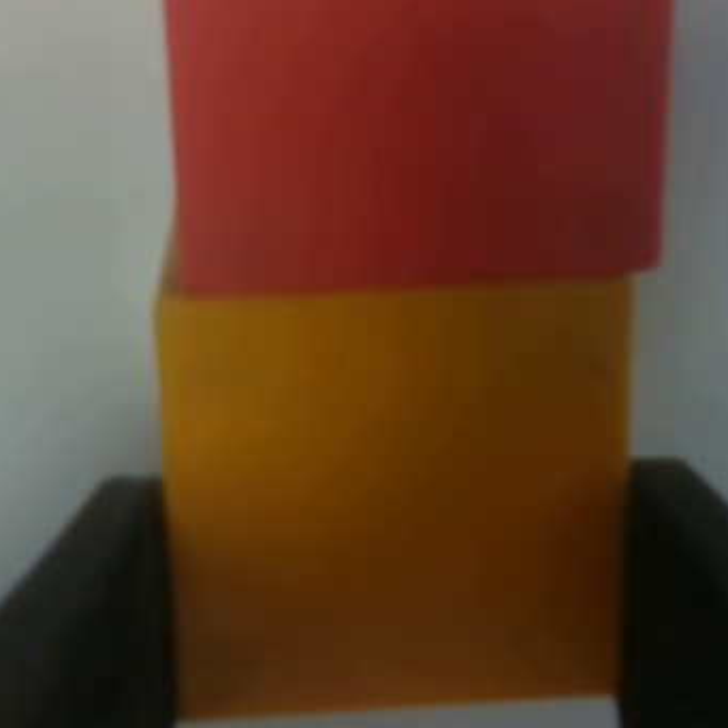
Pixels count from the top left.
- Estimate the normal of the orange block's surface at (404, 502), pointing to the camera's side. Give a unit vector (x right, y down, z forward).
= (0.08, 0.33, -0.94)
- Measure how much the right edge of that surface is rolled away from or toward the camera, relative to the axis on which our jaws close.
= 3 degrees away from the camera
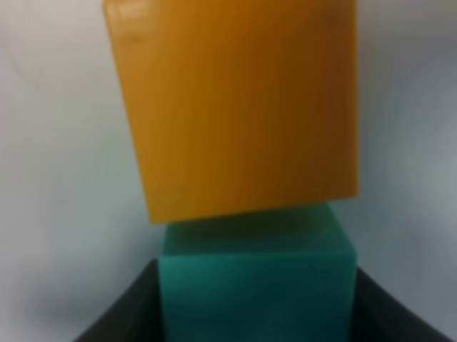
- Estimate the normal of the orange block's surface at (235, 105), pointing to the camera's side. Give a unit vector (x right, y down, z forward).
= (0.08, 0.34, -0.94)
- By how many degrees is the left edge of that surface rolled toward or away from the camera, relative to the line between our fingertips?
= 4 degrees toward the camera
